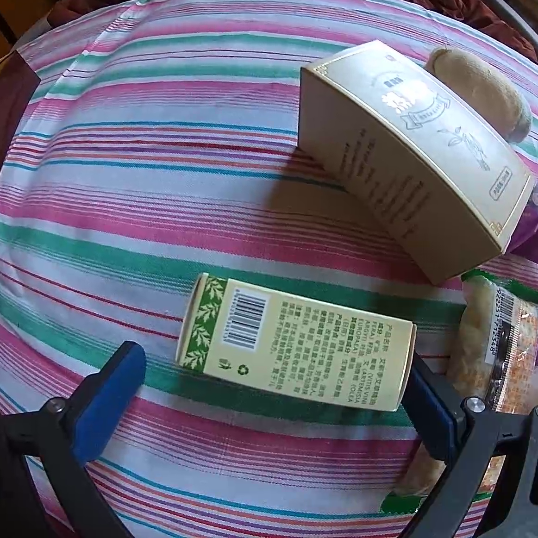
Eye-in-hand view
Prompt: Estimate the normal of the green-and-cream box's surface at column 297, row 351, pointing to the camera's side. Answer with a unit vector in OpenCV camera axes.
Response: (0.01, -0.25, -0.97)

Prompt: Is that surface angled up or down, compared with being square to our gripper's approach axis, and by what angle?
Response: up by 31 degrees

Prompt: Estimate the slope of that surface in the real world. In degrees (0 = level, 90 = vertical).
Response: 2 degrees

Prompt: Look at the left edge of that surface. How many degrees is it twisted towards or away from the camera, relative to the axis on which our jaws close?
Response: away from the camera by 1 degree

